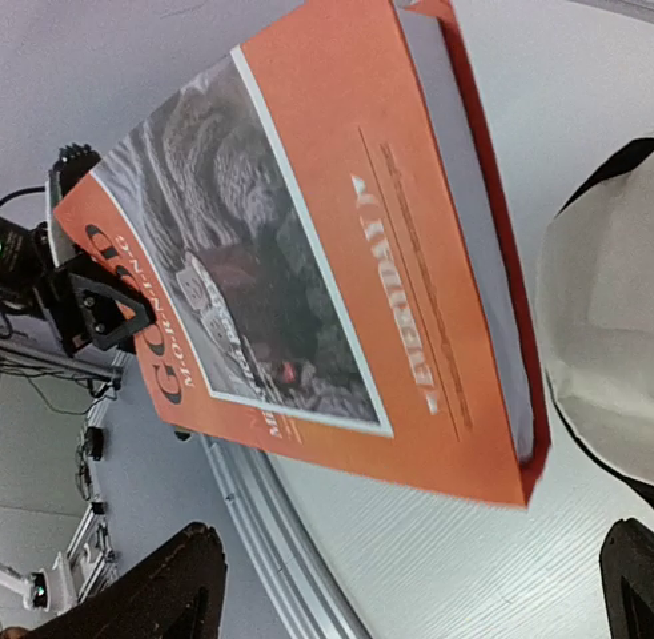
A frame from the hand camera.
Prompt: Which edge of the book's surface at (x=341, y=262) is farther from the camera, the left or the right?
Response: the left edge

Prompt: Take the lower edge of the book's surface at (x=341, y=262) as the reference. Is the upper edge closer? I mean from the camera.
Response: yes

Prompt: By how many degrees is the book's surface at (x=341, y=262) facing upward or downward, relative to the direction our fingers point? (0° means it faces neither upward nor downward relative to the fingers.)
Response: downward by 8°

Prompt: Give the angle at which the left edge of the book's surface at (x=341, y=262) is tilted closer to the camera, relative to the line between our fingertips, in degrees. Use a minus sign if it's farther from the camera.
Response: -30

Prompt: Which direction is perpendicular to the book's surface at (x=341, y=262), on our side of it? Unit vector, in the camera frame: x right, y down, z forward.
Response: [-0.62, 0.49, -0.61]

